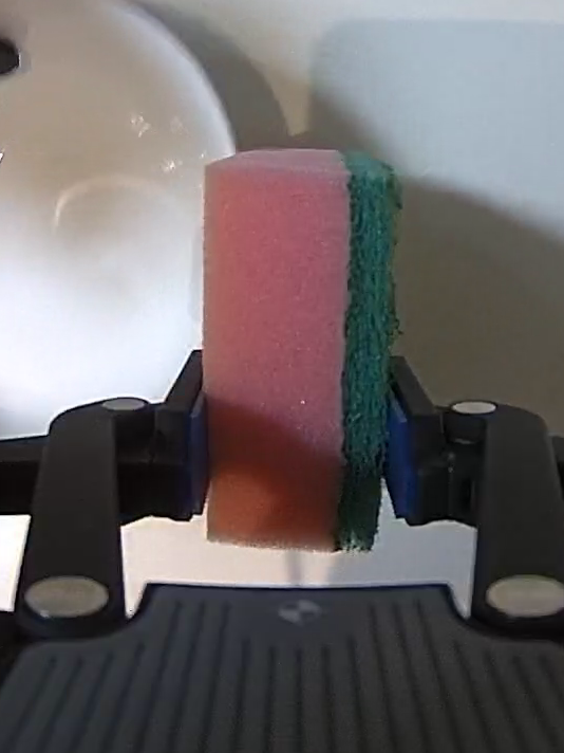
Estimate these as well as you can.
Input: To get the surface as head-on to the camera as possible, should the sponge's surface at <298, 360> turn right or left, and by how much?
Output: Turn it right by 3 degrees
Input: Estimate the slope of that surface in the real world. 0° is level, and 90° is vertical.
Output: 16 degrees
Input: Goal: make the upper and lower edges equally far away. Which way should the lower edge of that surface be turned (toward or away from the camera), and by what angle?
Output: Turn it toward the camera by 11 degrees
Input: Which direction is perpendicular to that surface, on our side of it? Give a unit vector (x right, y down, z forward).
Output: (-0.07, 0.21, -0.97)
